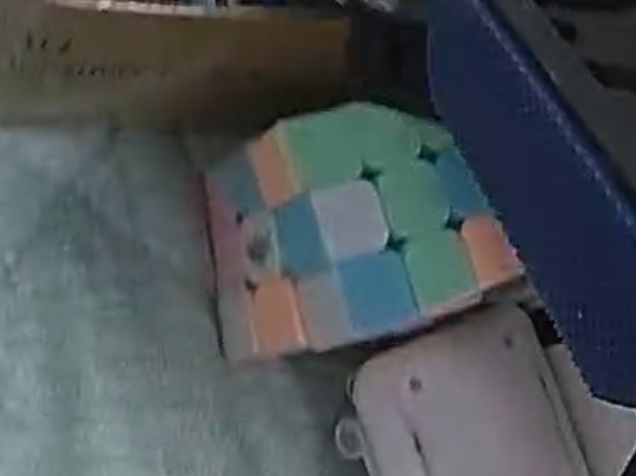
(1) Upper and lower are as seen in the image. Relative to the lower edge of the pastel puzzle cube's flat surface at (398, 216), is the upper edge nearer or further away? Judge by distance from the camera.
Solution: Further away
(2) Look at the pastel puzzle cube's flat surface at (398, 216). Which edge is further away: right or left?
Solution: The right edge
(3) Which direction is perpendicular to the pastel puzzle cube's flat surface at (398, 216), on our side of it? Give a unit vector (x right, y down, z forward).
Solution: [0.44, -0.27, -0.86]
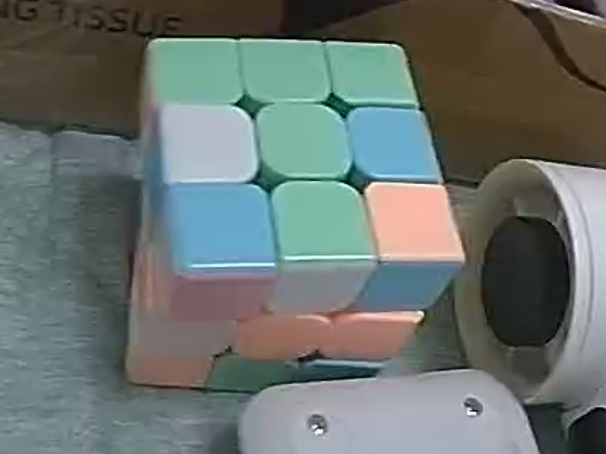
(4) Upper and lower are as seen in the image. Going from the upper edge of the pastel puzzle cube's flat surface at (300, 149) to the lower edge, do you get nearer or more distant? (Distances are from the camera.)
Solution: Nearer
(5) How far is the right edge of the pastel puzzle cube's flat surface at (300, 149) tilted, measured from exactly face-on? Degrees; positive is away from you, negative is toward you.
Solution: 16
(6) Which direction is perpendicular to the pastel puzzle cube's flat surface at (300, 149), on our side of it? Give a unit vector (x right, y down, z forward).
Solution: [0.22, -0.54, -0.82]
